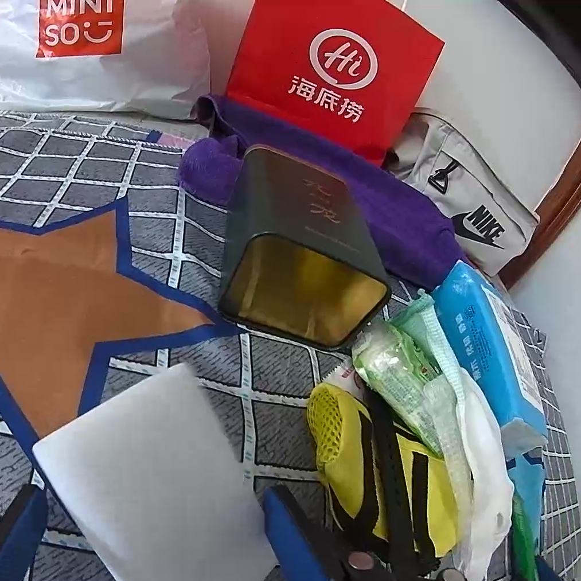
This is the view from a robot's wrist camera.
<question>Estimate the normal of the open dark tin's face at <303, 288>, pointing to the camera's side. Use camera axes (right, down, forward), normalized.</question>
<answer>(0.04, 0.70, -0.72)</answer>
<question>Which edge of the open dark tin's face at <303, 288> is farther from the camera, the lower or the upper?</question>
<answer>The lower edge.</answer>
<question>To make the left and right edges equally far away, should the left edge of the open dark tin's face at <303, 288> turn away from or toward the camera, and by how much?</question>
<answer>Turn it away from the camera by 5°.</answer>
